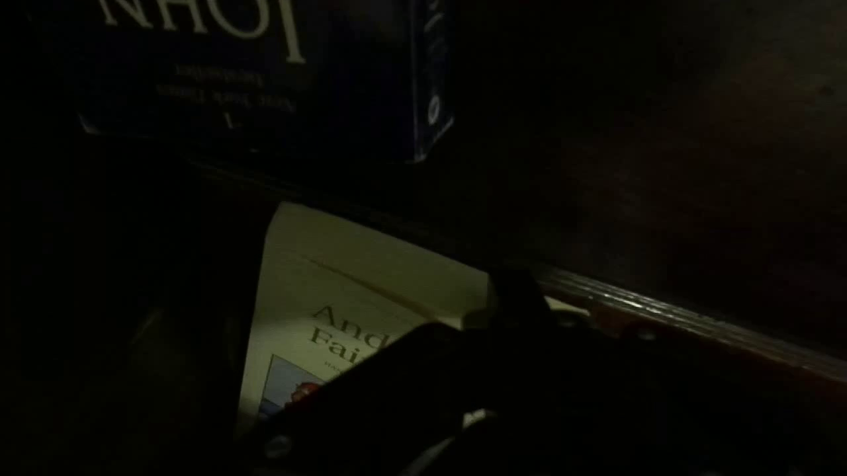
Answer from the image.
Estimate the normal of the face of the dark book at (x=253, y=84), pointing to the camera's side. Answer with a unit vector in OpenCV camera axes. [-0.22, 0.67, -0.71]
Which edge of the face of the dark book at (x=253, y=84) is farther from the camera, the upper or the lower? the lower edge
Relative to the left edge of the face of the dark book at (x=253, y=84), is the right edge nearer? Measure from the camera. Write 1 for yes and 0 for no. 1
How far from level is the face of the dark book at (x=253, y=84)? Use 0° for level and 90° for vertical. 2°
